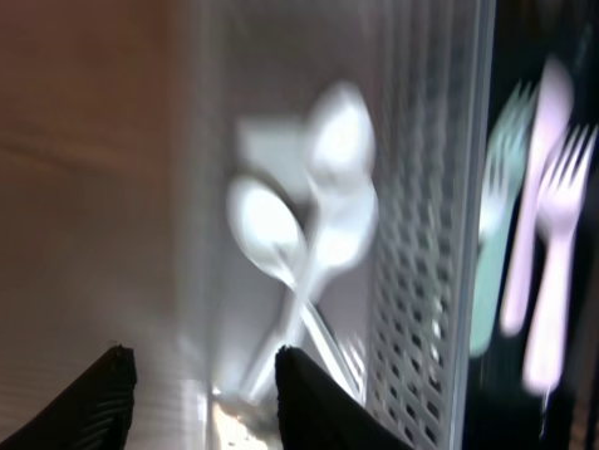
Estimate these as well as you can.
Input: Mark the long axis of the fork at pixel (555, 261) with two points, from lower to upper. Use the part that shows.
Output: (543, 396) and (568, 128)
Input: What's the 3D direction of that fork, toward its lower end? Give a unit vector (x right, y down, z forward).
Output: (-0.02, 0.99, 0.10)
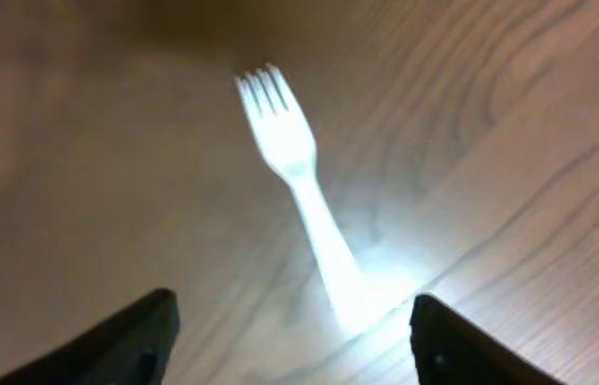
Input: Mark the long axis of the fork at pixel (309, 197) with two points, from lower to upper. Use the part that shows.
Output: (362, 329) and (256, 69)
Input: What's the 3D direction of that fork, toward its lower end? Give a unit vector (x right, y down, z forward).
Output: (0.37, 0.88, 0.30)
